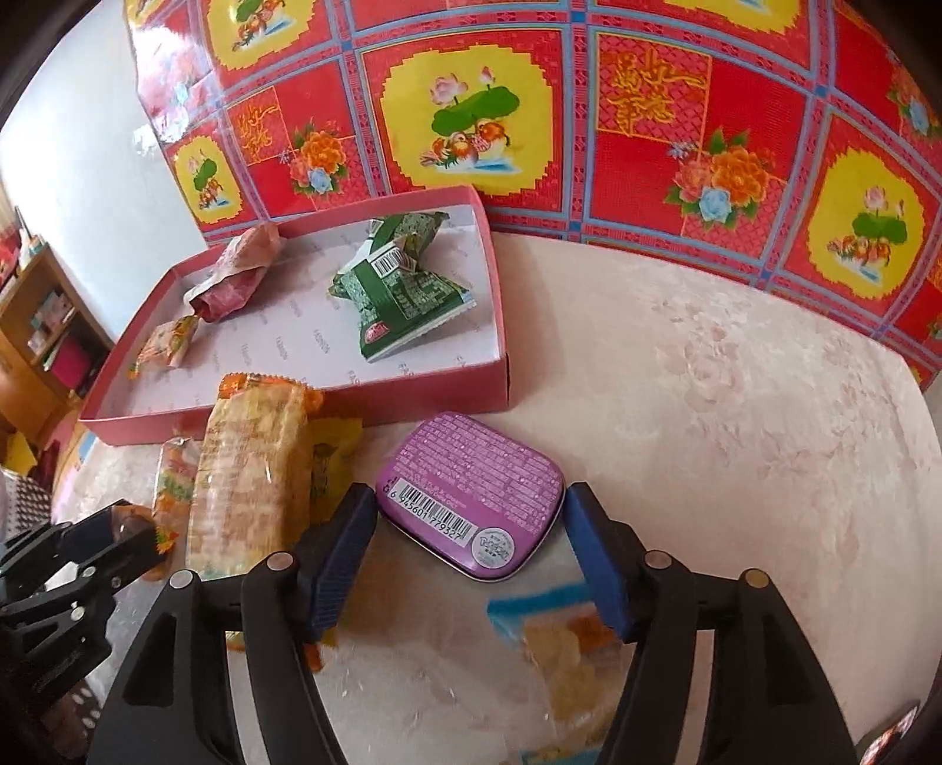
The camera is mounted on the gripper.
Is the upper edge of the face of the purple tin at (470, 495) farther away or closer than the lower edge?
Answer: Farther away.
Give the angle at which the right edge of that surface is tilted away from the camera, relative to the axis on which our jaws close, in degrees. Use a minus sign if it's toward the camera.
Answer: -2
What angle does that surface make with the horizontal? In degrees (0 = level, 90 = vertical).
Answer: 3 degrees.
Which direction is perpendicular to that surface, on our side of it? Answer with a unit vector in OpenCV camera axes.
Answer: x=-0.04, y=-0.59, z=-0.81
